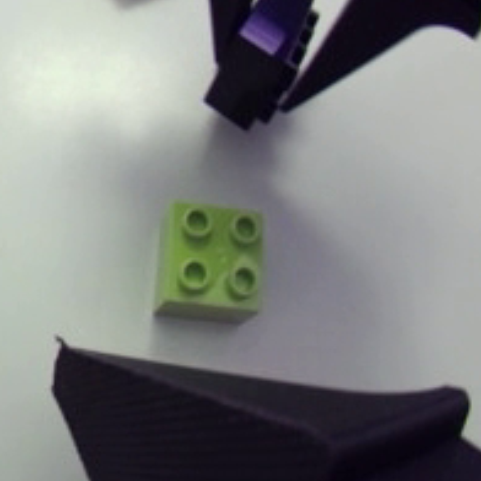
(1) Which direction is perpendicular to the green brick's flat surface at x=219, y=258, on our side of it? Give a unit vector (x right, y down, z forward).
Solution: (0.33, -0.31, -0.89)
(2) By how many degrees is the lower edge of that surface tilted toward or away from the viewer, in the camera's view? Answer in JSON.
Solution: {"direction": "toward", "degrees": 17}
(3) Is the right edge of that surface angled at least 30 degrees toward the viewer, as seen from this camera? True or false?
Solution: false
